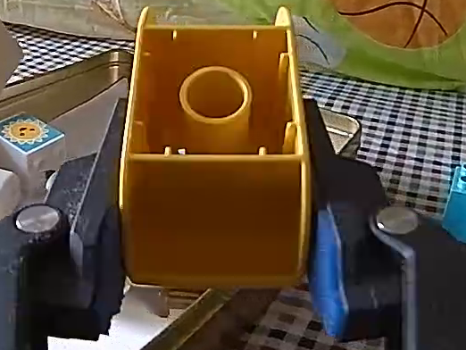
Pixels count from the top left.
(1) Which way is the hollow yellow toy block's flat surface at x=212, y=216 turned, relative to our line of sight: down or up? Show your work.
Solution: Normal (right, down, forward): x=0.02, y=0.45, z=-0.89
Result: down
